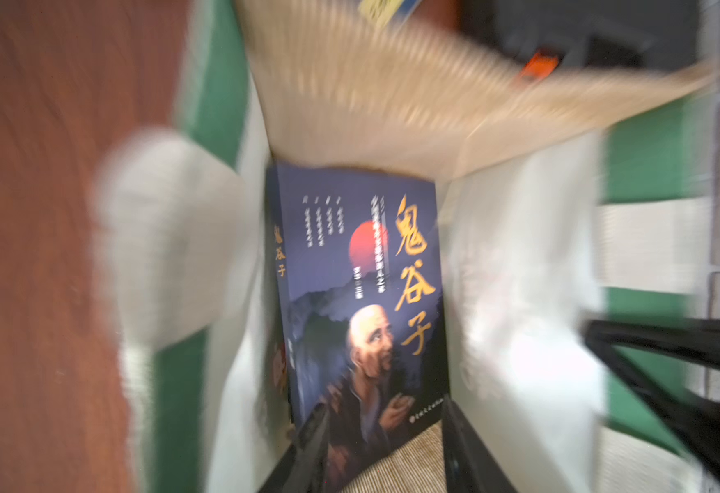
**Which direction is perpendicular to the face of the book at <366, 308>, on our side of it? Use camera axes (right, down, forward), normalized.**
(0.57, -0.03, -0.82)

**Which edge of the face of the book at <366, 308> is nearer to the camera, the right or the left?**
the left edge

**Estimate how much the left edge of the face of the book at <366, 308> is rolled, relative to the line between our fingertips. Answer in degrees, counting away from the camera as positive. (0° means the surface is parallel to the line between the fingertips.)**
-40

